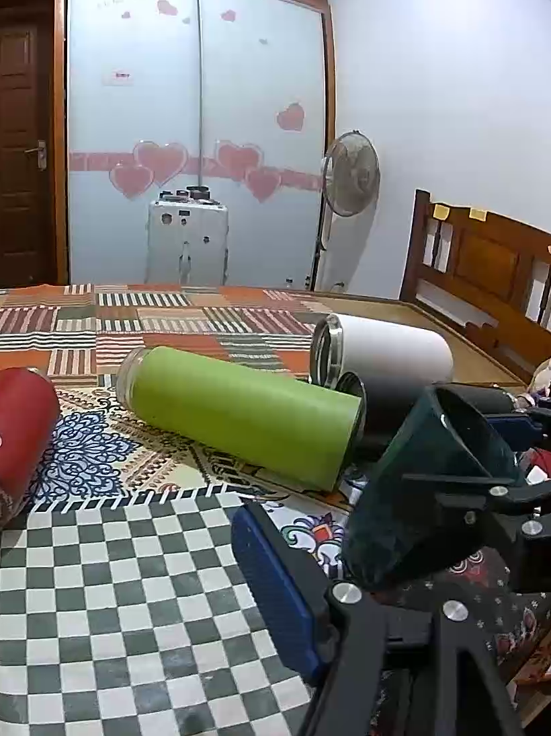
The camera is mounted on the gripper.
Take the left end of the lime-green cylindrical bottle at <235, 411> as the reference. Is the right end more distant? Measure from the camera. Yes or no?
no
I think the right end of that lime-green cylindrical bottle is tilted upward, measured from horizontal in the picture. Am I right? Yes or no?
no
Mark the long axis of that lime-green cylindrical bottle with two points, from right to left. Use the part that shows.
<349, 454> and <120, 369>
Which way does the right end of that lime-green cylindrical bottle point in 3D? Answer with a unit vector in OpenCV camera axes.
[0.93, 0.28, -0.24]
